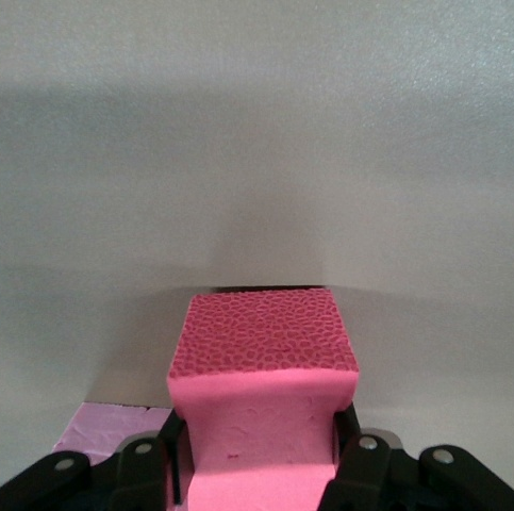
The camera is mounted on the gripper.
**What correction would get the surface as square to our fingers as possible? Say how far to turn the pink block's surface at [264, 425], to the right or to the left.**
Turn it left by 4°.

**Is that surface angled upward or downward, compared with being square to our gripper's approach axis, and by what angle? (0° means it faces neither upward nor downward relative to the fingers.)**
Down by 11°.

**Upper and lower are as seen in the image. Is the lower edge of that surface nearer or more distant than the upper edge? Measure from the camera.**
More distant.

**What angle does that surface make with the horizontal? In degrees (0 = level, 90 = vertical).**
6°.

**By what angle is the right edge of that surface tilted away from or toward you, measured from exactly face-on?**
Away by 2°.

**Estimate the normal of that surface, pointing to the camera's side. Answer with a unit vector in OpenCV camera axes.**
[0.00, 0.30, -0.95]

